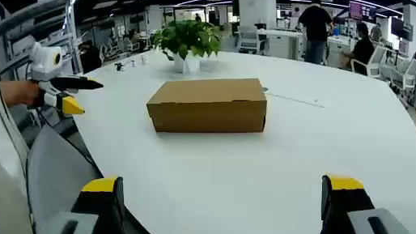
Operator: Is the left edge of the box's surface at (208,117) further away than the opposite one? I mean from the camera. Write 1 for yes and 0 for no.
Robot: 1
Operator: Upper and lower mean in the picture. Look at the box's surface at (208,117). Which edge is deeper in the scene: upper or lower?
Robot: The lower edge
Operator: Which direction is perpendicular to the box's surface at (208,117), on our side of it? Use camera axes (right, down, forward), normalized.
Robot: [-0.12, 0.55, -0.82]
